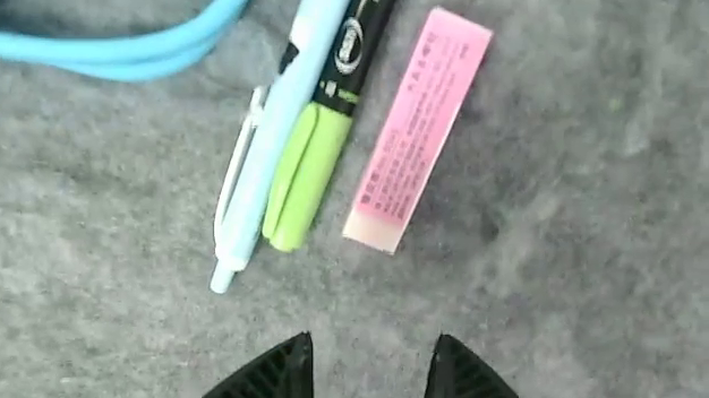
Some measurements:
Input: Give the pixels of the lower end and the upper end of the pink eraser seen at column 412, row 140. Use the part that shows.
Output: column 365, row 245 and column 466, row 20
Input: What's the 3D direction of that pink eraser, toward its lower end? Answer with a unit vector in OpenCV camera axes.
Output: (-0.39, 0.90, 0.21)
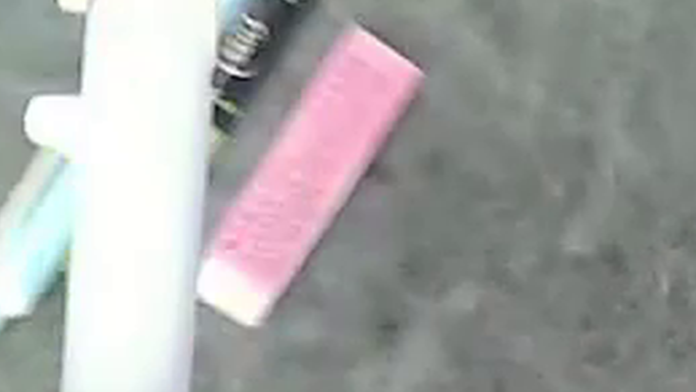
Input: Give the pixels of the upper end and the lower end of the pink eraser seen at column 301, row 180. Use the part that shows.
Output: column 389, row 46 and column 216, row 310
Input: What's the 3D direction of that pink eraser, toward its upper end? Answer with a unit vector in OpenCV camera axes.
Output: (0.54, -0.83, 0.08)
